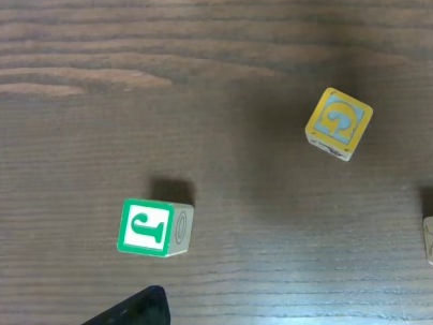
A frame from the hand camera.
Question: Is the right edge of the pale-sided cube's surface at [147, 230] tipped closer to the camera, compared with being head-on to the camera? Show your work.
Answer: Normal (right, down, forward): x=-0.29, y=-0.15, z=-0.95
Result: Yes

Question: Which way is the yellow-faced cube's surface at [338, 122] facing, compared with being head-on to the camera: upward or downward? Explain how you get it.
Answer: Normal (right, down, forward): x=-0.31, y=-0.13, z=-0.94
Result: Up

